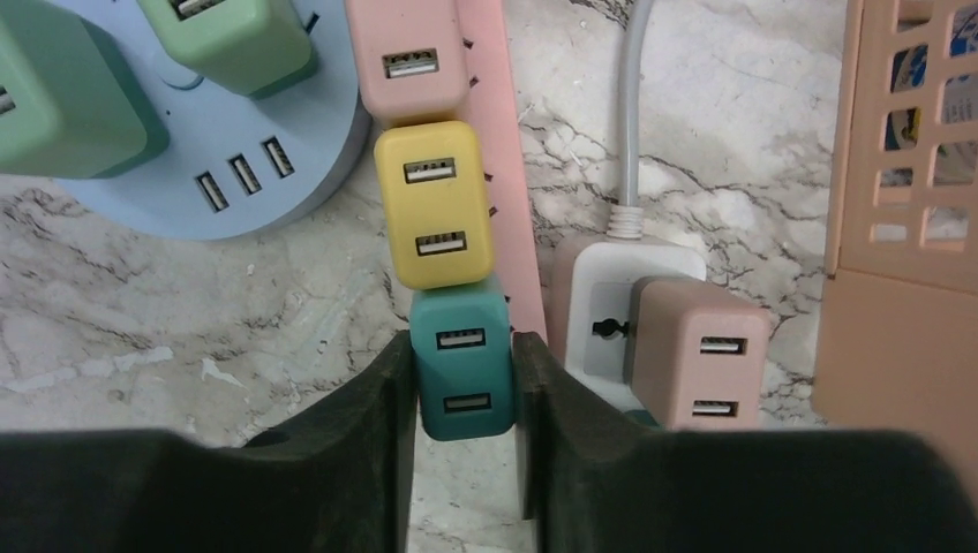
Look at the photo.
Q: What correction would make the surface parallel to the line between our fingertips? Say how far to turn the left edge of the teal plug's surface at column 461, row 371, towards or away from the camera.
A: turn it away from the camera by 3°
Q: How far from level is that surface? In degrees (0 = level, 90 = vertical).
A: 2°
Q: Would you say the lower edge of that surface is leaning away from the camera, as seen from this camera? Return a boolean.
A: true
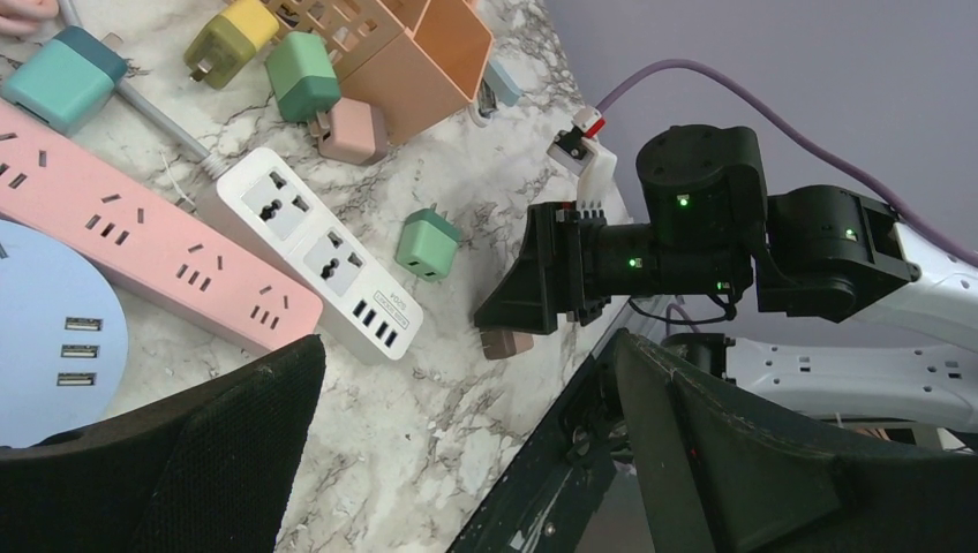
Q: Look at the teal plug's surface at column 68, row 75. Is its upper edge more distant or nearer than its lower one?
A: more distant
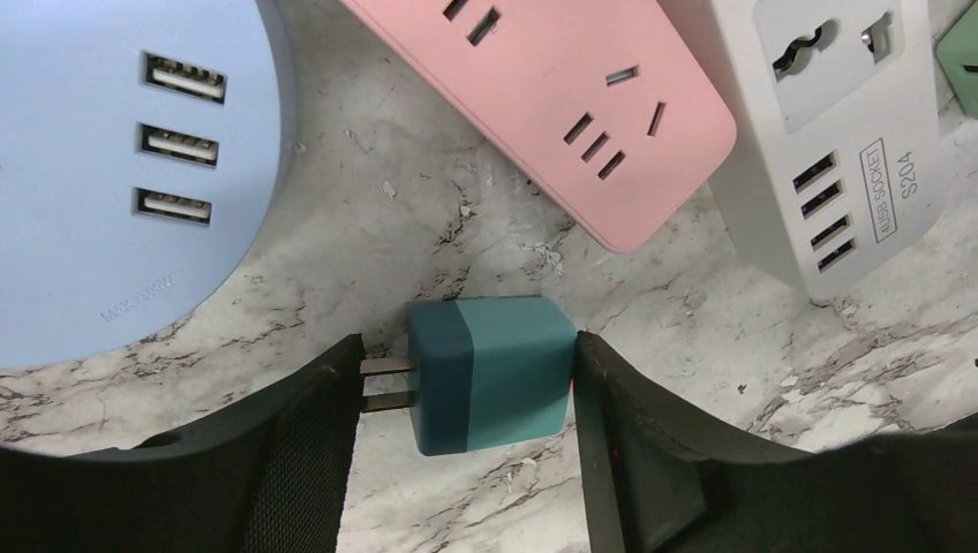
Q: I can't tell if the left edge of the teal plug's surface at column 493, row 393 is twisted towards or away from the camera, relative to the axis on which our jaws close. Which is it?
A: towards
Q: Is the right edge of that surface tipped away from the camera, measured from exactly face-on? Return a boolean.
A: true
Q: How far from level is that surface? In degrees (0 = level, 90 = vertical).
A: 5°
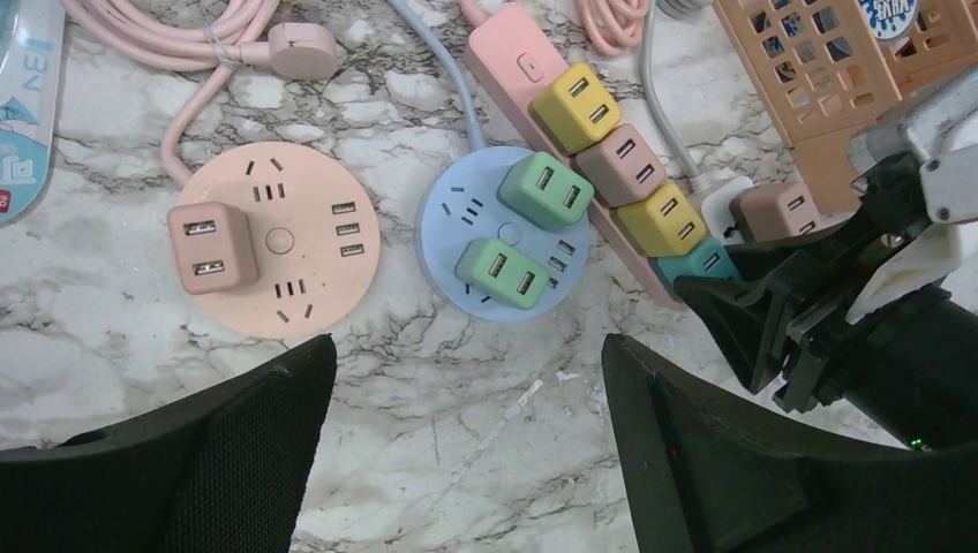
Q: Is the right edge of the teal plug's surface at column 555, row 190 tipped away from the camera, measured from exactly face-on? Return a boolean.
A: true
